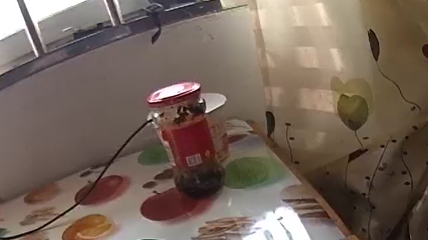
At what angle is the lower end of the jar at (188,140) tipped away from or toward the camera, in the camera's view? away from the camera by 20°
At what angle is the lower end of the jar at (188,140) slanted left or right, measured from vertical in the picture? right by 17°
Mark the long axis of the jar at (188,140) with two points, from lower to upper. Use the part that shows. (205,196) and (170,85)
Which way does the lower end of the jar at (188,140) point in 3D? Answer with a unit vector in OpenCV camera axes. x=0.24, y=0.92, z=0.31
